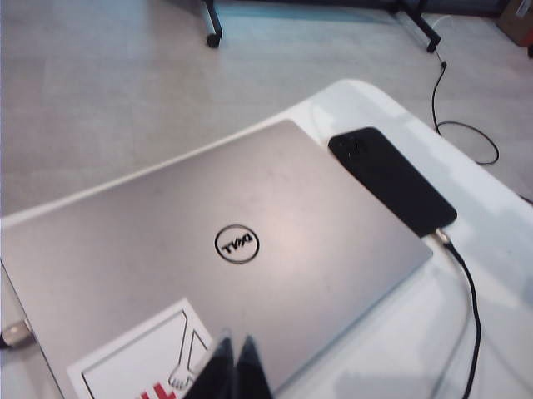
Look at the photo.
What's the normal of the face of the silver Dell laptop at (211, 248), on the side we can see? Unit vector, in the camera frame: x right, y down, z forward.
[0.18, -0.62, -0.77]

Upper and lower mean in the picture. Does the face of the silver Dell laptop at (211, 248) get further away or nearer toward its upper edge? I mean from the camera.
Further away

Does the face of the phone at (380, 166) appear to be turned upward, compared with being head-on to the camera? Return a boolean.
True

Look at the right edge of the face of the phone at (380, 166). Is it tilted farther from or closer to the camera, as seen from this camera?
Farther

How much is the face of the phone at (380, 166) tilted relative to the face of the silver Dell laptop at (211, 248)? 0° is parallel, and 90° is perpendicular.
5°

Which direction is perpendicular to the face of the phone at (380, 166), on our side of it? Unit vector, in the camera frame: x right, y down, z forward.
[0.13, -0.68, -0.72]

